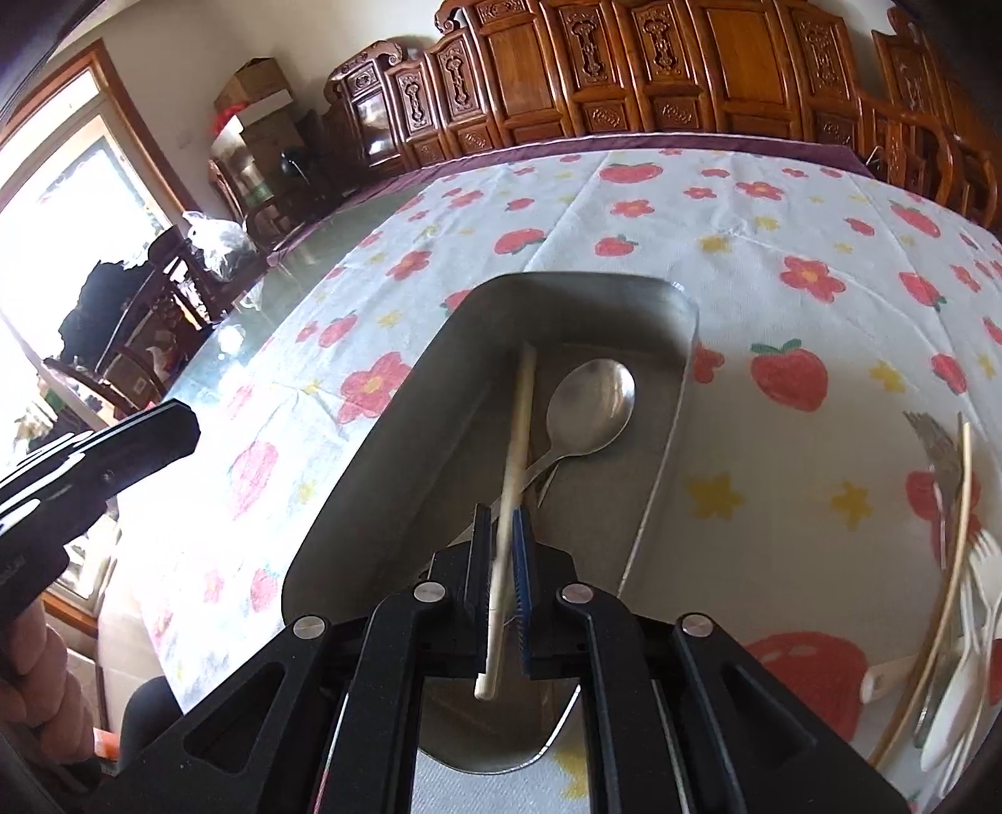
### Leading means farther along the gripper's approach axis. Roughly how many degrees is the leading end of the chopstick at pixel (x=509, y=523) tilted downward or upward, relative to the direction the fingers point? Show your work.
Ends: upper (x=526, y=344); lower (x=488, y=700)
Axis, lower to upper (right, down, forward): [0.11, -0.79, 0.61]
Fingers: [-0.01, -0.22, 0.98]
Result: upward by 40°

